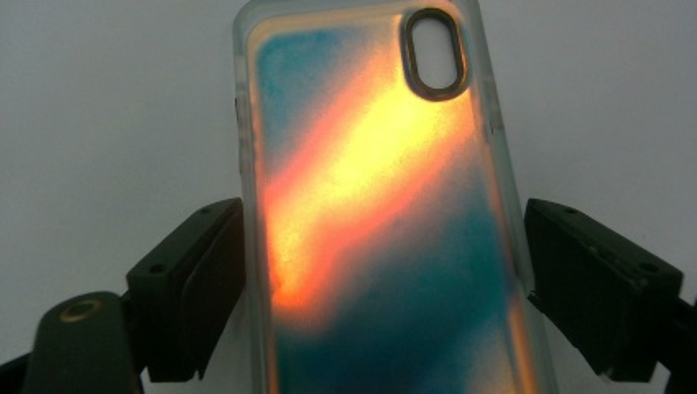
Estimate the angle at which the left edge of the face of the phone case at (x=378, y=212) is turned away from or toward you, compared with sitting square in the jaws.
2 degrees away
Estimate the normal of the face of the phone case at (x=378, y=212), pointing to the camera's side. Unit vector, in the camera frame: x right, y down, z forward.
(-0.04, -0.16, -0.99)
